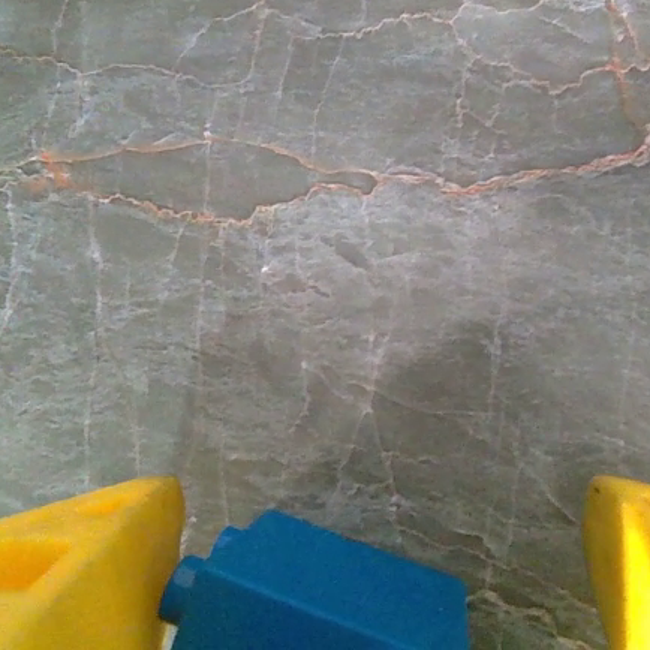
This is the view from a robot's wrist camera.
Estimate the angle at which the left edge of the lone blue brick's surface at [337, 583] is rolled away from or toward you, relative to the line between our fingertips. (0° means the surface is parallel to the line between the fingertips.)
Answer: 16° toward
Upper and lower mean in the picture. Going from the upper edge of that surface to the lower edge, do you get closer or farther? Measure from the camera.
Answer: closer
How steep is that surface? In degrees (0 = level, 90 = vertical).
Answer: 84°
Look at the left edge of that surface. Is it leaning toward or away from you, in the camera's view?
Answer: toward
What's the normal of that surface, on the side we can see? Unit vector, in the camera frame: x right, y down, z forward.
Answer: (0.28, -0.96, -0.09)
